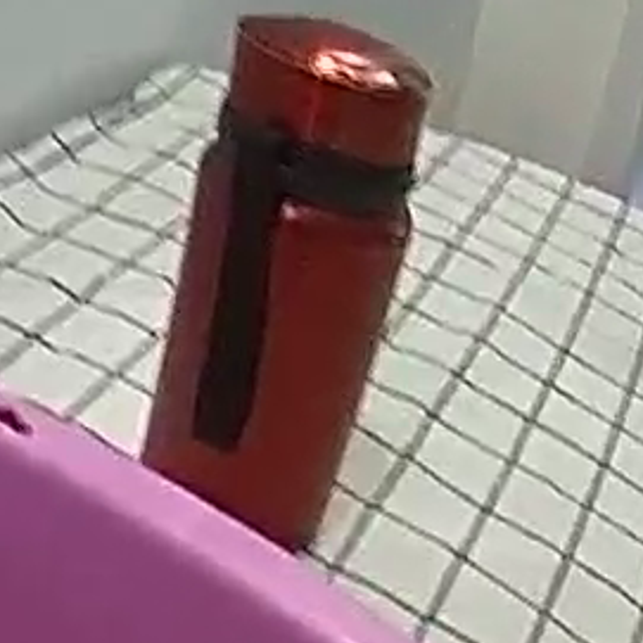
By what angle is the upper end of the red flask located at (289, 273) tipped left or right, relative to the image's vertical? right by 15 degrees
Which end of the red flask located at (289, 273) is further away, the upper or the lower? the lower end
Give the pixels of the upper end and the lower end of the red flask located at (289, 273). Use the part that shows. (351, 26) and (214, 520)
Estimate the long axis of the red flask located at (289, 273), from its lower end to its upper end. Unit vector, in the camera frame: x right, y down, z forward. [0.32, -0.87, -0.38]
